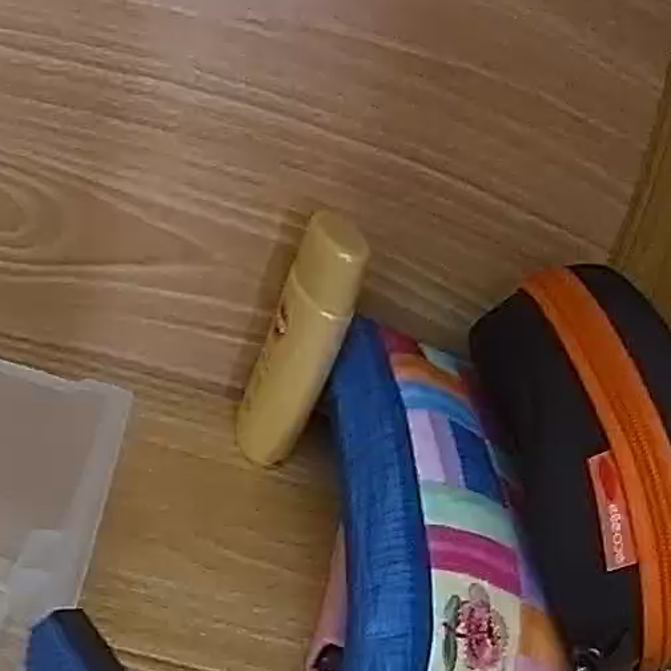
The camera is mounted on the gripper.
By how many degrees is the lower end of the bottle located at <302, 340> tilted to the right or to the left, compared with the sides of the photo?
left by 21 degrees
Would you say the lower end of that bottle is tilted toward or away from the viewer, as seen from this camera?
away
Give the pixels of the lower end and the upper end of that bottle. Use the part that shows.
<253, 461> and <344, 217>
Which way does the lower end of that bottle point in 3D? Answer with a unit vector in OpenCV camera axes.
x=-0.36, y=0.82, z=0.44
